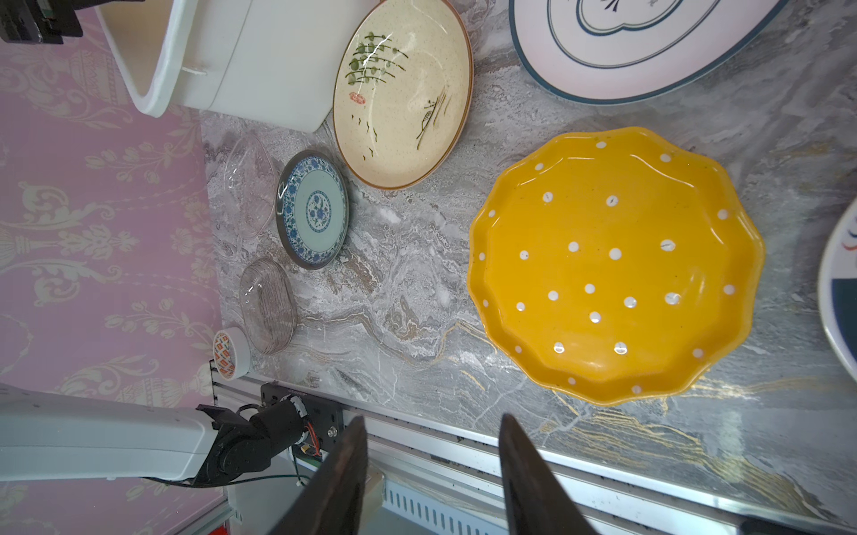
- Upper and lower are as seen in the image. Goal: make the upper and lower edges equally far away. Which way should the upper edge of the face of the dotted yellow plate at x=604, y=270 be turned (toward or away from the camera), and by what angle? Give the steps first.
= Normal (right, down, forward): (-0.54, 0.09, -0.84)
Result: turn it 6° away from the camera
